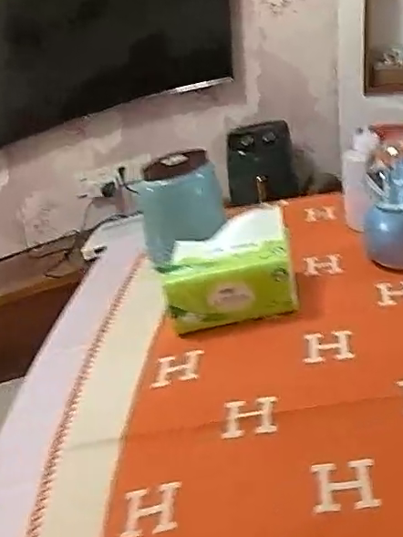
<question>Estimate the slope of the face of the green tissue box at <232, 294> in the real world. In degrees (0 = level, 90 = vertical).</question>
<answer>87 degrees</answer>
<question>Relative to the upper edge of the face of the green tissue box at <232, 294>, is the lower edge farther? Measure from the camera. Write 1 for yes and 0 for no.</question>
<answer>1</answer>
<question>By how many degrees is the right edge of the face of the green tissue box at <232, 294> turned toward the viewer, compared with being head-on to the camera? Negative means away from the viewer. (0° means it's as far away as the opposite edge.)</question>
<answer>4</answer>
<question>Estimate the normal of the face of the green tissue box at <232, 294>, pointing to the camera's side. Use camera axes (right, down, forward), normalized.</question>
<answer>x=-0.11, y=0.38, z=-0.92</answer>
